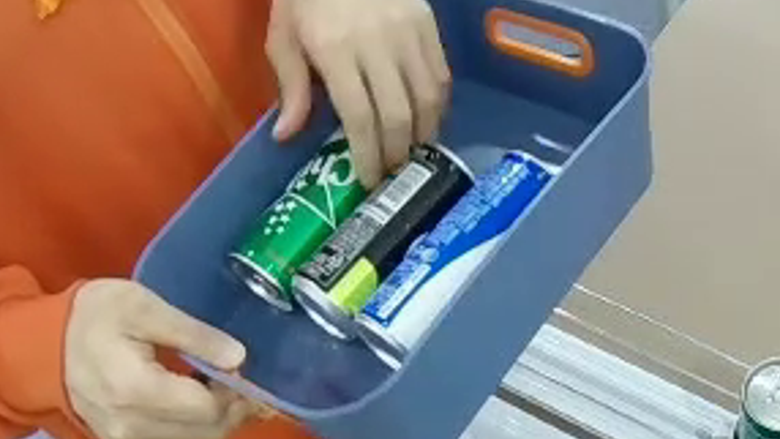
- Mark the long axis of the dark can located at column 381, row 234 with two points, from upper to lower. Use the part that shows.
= column 458, row 158 and column 306, row 312
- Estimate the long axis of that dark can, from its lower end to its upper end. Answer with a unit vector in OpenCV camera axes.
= [0.67, -0.68, 0.29]
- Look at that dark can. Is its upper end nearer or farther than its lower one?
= Farther
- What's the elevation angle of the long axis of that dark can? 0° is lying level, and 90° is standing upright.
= 2 deg
